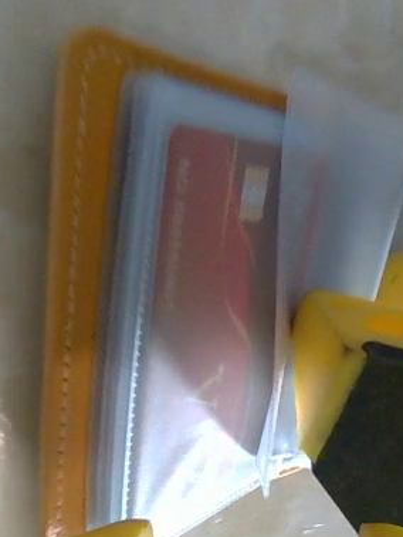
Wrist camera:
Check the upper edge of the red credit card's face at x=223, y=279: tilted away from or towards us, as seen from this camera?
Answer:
Towards us
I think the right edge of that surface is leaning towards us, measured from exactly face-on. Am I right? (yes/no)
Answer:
No
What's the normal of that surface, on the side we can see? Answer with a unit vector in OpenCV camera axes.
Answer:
x=0.65, y=0.23, z=-0.73
